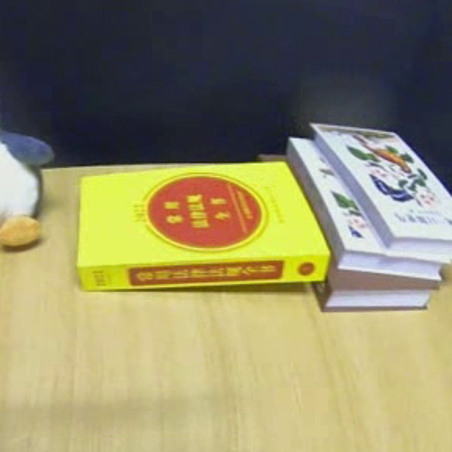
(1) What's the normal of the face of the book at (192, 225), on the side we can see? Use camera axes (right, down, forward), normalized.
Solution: x=0.03, y=-0.76, z=-0.65
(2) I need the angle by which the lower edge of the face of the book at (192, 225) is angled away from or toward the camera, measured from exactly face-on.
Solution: Toward by 50 degrees
